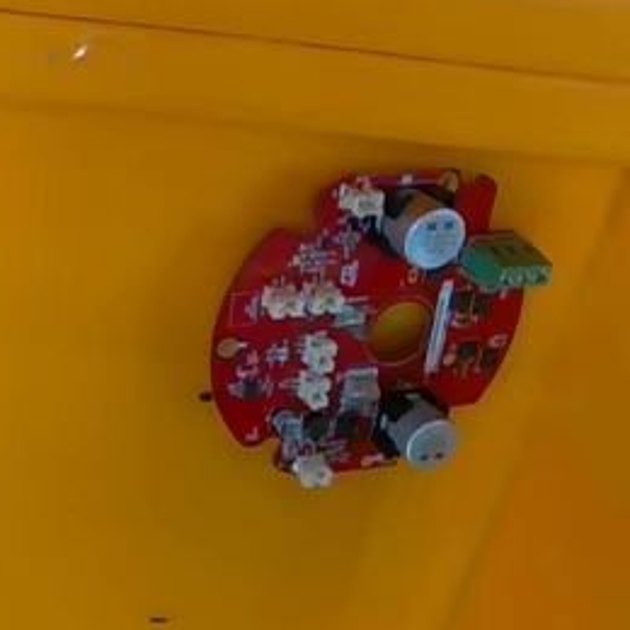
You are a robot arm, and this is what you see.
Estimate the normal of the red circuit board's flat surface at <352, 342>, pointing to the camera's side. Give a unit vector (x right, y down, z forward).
(0.45, 0.44, -0.77)
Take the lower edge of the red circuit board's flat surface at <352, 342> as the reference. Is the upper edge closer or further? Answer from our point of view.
closer
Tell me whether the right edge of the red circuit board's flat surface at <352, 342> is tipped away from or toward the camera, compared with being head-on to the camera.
away from the camera
